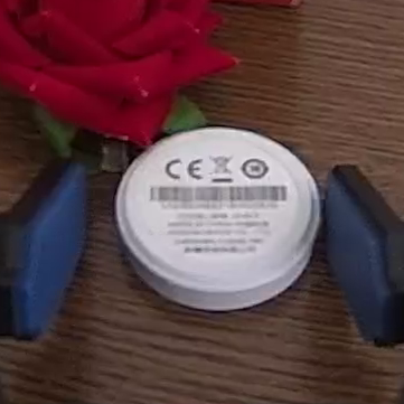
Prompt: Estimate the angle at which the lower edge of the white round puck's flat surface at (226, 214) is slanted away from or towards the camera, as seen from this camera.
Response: 34° towards

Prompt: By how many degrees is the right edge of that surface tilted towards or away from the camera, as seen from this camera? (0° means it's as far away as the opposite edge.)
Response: 4° away

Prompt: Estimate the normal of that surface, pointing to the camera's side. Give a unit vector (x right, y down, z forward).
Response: x=0.04, y=-0.57, z=-0.82

